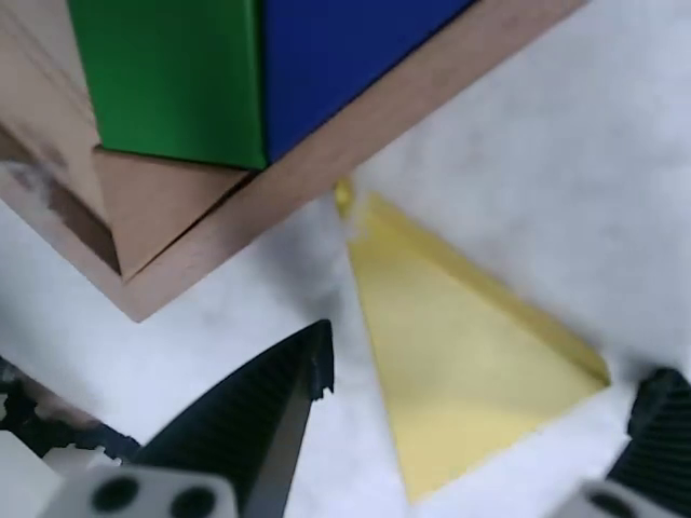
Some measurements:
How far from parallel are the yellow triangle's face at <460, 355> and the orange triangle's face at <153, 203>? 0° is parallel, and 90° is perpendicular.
1°.
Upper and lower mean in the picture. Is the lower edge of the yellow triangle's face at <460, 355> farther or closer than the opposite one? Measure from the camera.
Farther.
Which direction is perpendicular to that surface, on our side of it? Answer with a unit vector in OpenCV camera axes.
x=-0.28, y=0.53, z=-0.80
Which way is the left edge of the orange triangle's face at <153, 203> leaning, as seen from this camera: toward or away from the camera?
Away.
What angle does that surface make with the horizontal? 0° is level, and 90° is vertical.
2°.
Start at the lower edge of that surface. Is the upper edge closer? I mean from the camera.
Yes.
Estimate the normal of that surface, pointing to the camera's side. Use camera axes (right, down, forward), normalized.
x=-0.30, y=0.52, z=-0.80
